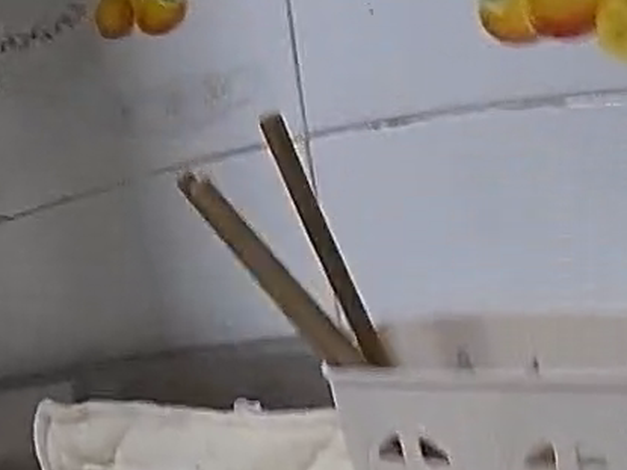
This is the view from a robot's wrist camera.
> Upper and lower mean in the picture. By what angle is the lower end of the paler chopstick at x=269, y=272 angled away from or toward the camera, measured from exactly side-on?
14 degrees away
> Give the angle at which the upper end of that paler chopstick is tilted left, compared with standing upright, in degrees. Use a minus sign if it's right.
26
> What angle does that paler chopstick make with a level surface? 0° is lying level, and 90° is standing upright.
63 degrees
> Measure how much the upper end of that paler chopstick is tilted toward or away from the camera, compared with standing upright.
4 degrees toward
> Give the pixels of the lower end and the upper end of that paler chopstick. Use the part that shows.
x=355, y=373 and x=185, y=172
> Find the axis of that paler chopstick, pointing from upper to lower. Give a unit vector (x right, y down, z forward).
x=0.61, y=0.75, z=0.24
